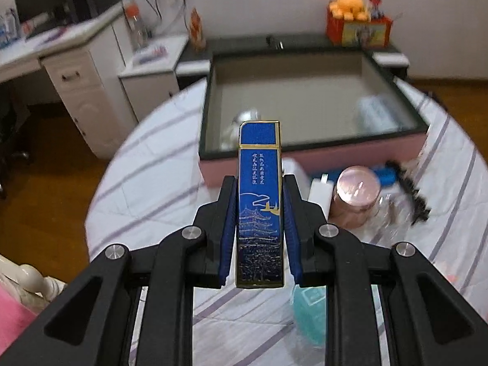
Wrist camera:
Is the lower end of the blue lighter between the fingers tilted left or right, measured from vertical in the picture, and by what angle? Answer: 0 degrees
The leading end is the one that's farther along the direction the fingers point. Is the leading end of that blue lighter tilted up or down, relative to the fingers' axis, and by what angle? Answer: 45 degrees up
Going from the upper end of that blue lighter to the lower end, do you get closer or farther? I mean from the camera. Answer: closer
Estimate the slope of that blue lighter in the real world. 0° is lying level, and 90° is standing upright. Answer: 20 degrees
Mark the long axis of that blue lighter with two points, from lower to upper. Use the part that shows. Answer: <259, 289> and <260, 120>
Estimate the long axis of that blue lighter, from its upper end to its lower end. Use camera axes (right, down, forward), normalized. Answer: x=-0.03, y=0.97, z=-0.26
